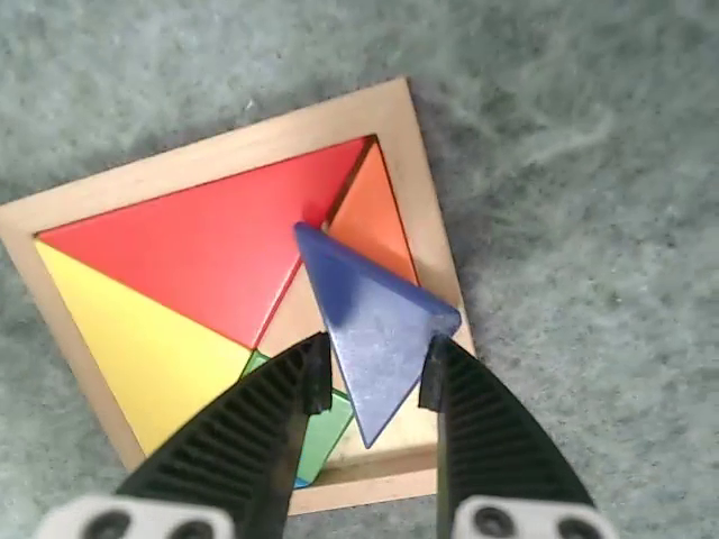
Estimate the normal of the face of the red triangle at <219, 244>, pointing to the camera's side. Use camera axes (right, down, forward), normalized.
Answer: (-0.16, 0.36, -0.92)
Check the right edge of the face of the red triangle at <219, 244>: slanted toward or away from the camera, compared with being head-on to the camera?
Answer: toward
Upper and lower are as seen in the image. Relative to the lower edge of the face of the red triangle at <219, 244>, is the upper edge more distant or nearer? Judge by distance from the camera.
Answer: nearer
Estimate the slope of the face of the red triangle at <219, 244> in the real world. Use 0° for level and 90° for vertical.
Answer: 1°
